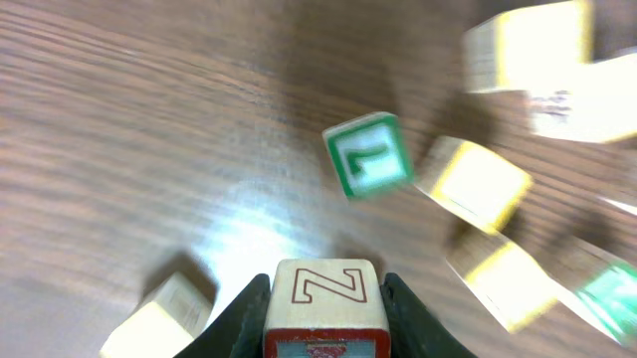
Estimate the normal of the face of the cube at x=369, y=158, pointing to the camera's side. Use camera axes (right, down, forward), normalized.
[-0.02, 0.17, -0.98]
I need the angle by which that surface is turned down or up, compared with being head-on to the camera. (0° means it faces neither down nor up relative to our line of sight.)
Down by 6 deg
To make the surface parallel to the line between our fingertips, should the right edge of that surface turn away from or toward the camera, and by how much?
Turn it away from the camera by 1 deg
